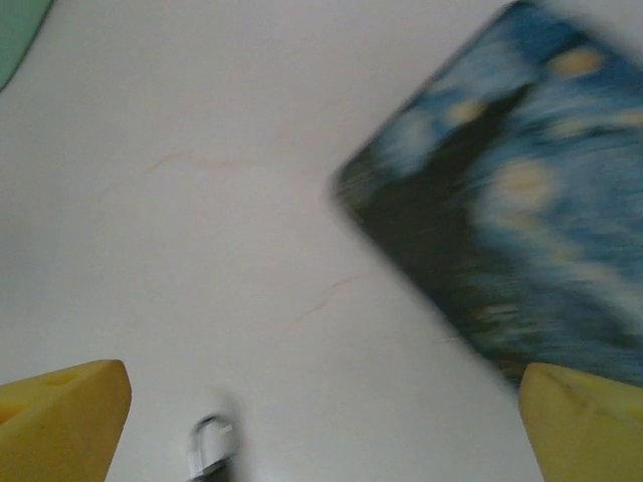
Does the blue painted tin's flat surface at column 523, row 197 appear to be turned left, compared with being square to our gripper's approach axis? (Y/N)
Y

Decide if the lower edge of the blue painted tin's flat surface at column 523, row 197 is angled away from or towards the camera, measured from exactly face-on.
towards

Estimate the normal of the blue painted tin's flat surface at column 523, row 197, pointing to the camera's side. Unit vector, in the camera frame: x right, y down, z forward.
[-0.24, -0.17, -0.96]

